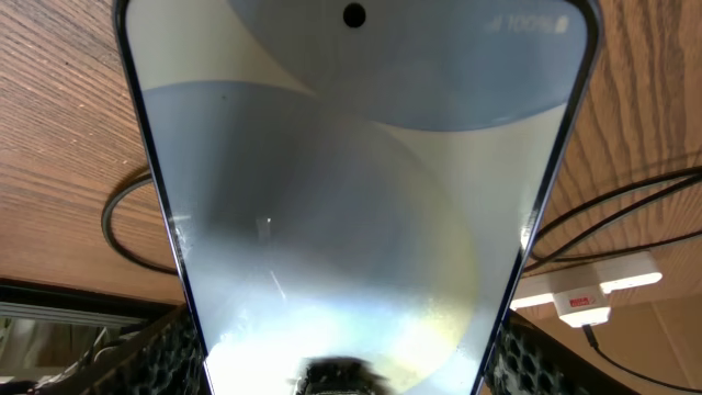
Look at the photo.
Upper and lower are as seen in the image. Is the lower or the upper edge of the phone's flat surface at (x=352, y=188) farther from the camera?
lower
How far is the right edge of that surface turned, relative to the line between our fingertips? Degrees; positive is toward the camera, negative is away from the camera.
1
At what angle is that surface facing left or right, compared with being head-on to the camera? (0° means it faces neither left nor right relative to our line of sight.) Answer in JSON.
{"direction": "left", "degrees": 2}
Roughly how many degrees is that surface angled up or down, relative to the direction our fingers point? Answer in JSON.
{"direction": "down", "degrees": 2}
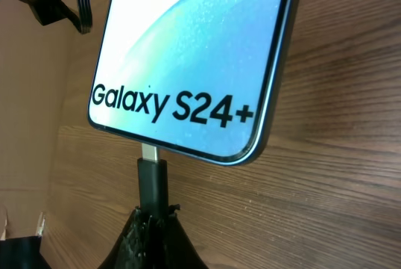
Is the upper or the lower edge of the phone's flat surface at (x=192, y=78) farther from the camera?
upper
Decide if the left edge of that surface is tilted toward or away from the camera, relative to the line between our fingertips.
away
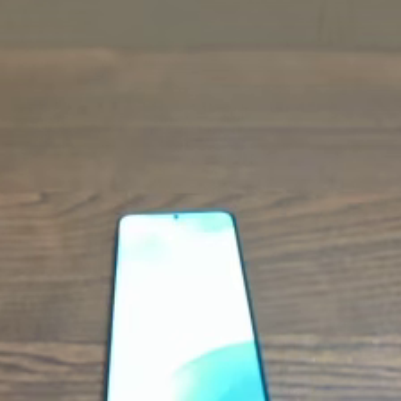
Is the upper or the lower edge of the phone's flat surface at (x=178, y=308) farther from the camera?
upper
